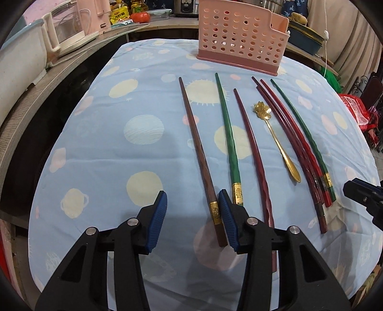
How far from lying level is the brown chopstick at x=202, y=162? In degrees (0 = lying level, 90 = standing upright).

0 degrees

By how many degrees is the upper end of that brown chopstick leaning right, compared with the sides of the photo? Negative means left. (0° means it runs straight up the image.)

-14

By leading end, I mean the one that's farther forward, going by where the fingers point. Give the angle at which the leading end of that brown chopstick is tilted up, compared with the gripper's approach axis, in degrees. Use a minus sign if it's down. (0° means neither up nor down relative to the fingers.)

44

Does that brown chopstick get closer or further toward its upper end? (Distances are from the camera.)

further

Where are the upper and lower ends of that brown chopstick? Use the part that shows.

x=179, y=77 and x=223, y=247

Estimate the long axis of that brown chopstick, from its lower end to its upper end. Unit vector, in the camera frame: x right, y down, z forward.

(-0.19, -0.84, 0.50)

